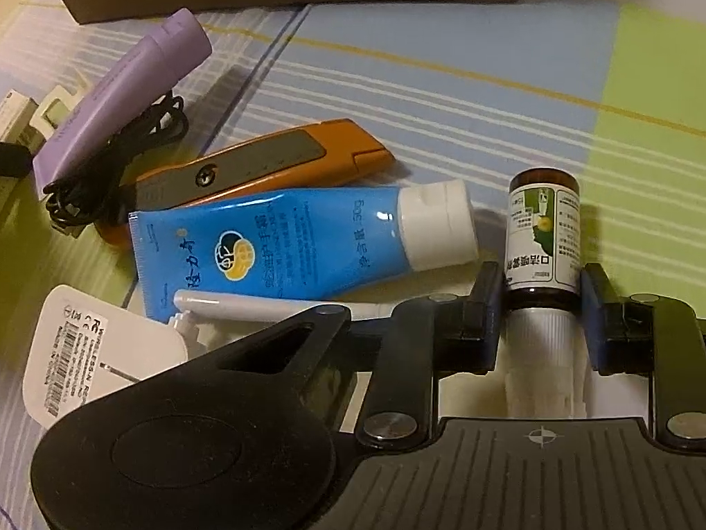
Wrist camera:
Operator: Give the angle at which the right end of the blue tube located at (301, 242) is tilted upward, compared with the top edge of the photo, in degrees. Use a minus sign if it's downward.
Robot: 5
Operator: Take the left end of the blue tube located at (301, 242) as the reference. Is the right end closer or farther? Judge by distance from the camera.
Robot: closer
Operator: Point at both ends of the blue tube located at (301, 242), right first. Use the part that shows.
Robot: (473, 224) and (132, 255)
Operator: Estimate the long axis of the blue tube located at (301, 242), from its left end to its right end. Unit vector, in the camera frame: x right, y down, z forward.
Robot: x=0.91, y=-0.09, z=-0.41
